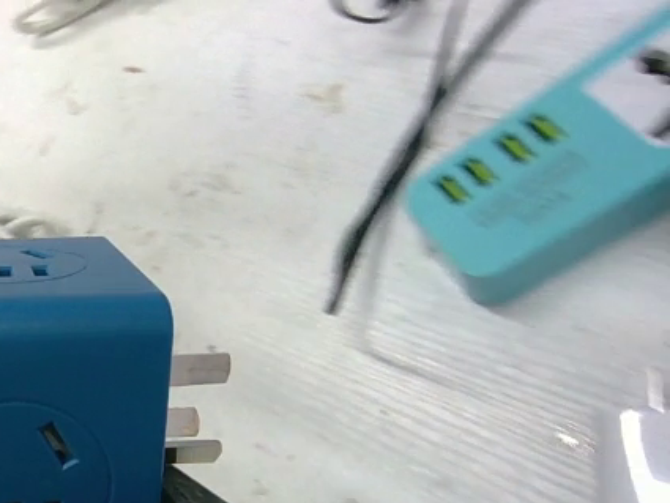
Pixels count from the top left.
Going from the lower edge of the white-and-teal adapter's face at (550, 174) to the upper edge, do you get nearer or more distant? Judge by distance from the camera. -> more distant
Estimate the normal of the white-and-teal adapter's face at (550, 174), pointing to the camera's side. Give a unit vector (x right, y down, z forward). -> [-0.30, -0.37, -0.88]
